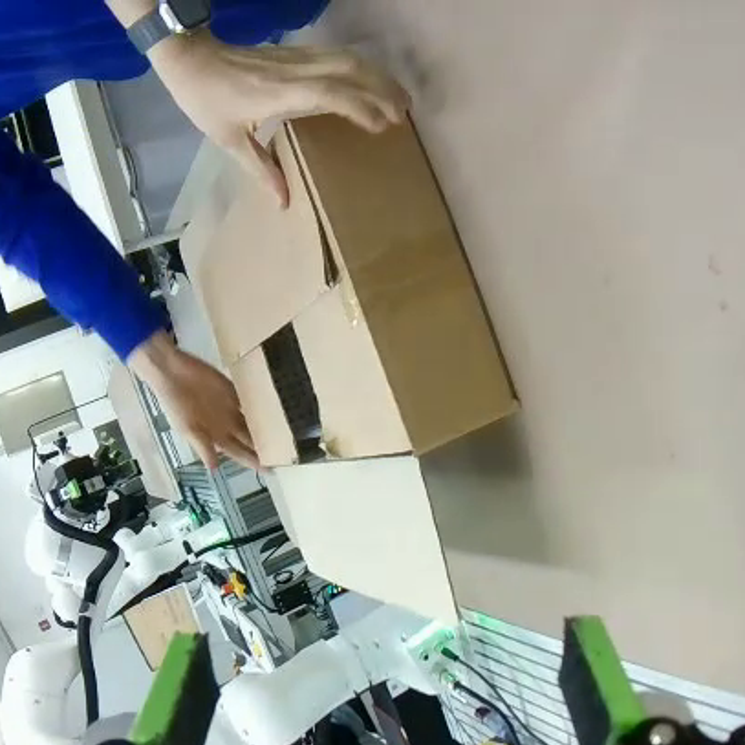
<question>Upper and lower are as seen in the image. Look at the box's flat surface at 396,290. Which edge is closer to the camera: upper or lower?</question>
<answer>lower</answer>
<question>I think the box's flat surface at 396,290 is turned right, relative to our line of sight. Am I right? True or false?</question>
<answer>true</answer>
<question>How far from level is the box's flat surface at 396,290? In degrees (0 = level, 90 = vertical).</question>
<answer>87°</answer>
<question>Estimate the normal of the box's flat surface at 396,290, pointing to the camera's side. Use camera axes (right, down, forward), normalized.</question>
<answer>(0.47, -0.17, -0.87)</answer>
